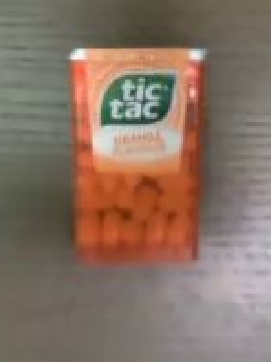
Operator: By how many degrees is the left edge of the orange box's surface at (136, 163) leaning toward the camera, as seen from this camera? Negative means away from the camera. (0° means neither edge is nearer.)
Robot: 0
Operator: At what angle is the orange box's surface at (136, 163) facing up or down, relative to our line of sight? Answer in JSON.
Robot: {"direction": "down", "degrees": 15}
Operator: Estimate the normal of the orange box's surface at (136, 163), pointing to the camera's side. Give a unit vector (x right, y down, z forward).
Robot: (-0.01, 0.29, -0.96)
